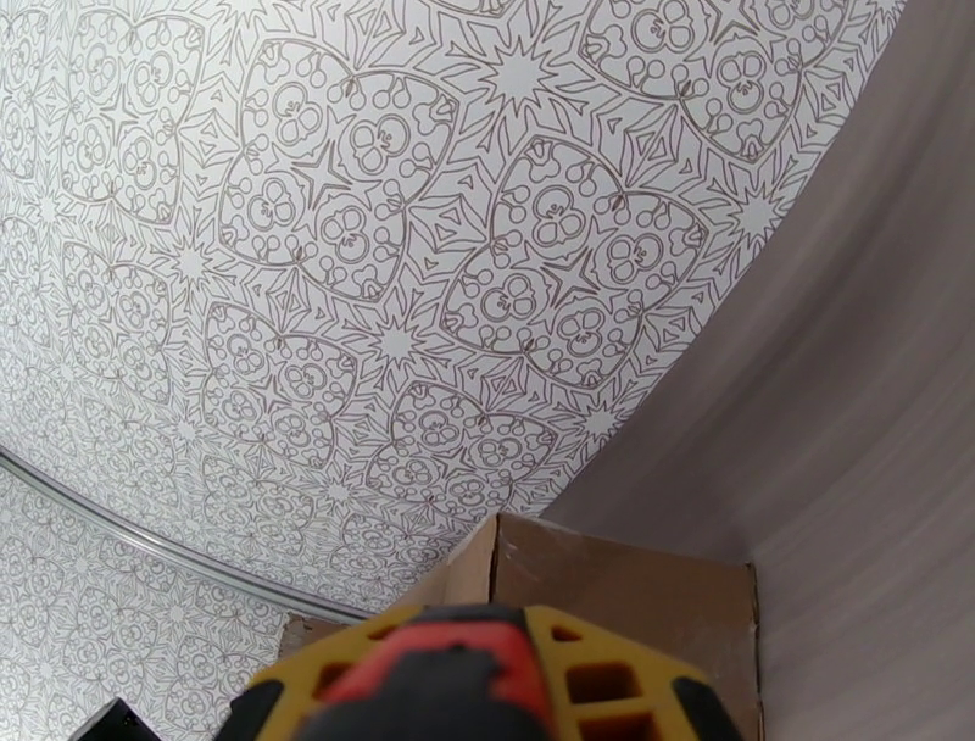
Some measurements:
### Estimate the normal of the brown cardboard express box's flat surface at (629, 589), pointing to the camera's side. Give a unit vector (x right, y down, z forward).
x=0.37, y=-0.56, z=-0.74

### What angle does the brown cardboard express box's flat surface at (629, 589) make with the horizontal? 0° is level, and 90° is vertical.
88°

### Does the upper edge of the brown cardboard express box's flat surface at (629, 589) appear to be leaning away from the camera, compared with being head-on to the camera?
yes

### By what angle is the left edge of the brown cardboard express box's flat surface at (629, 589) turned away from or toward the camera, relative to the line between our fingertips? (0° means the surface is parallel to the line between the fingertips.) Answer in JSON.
{"direction": "toward", "degrees": 21}

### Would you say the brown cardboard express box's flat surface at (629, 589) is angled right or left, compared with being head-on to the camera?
right

